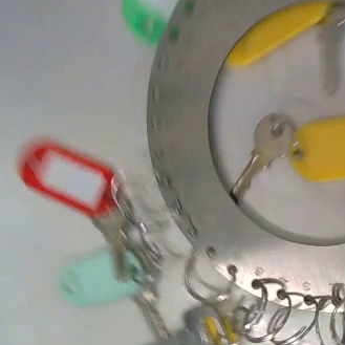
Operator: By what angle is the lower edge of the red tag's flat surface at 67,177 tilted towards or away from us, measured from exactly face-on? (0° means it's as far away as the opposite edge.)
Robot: away by 4 deg
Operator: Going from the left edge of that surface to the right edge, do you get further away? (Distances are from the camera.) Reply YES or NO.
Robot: NO
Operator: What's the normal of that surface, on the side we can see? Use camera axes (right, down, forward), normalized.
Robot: x=-0.54, y=0.02, z=-0.84
